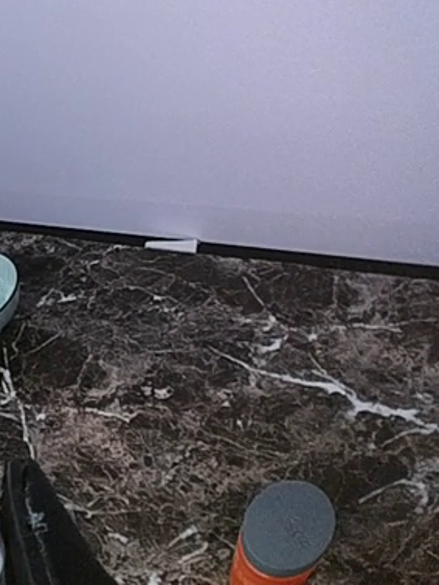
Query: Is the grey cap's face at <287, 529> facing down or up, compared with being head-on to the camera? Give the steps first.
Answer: Normal (right, down, forward): (-0.06, -0.69, -0.72)
Result: Up
